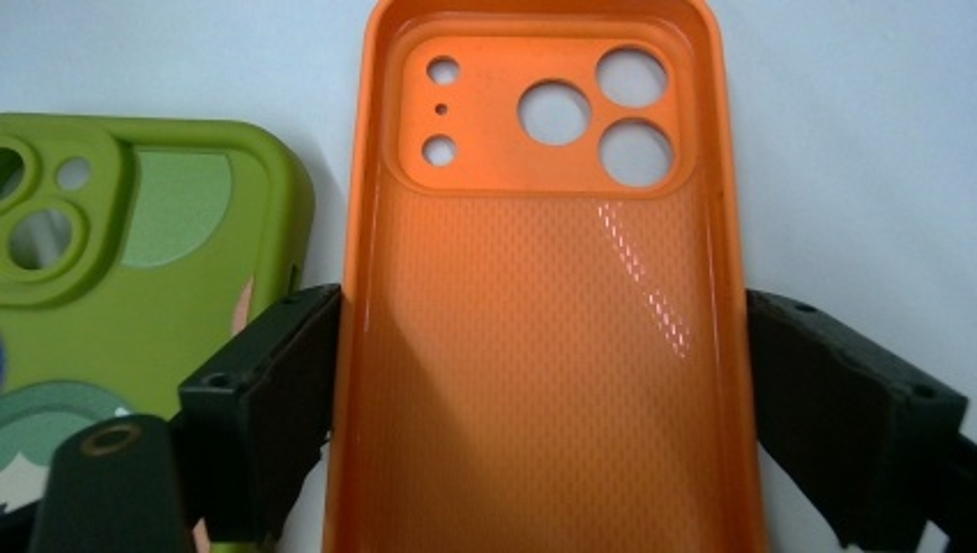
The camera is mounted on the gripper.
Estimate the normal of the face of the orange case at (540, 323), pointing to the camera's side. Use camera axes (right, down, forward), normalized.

[-0.02, -0.23, -0.97]

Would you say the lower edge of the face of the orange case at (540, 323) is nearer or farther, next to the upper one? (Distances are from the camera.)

nearer

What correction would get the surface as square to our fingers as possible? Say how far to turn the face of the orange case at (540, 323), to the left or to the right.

turn it 2° right

